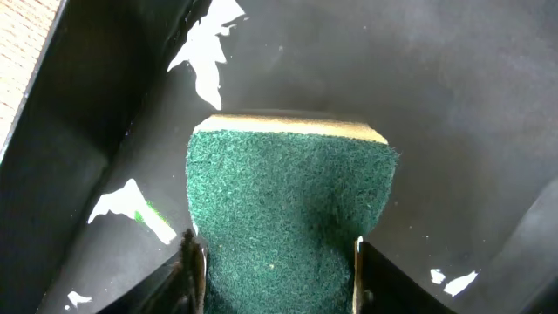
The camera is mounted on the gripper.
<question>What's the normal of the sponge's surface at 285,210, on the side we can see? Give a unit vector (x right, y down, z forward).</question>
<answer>[-0.04, 0.27, -0.96]</answer>
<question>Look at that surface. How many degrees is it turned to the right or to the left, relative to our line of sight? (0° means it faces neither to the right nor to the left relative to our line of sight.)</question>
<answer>to the left by 1°</answer>
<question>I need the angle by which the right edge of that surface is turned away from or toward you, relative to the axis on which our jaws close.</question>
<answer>toward me by 2°</answer>
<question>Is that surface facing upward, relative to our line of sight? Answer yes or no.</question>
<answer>no</answer>
